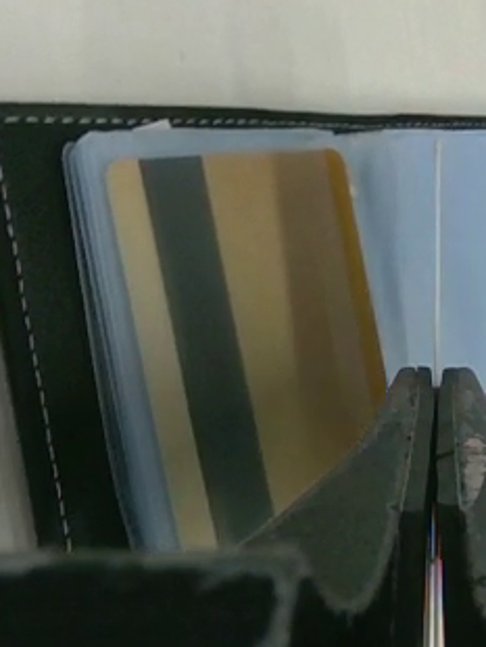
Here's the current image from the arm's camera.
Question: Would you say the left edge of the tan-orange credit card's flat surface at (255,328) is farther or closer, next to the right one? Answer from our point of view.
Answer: closer

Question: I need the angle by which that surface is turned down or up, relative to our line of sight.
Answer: 8° up

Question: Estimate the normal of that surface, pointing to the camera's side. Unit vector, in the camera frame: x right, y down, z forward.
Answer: [0.58, -0.11, -0.81]

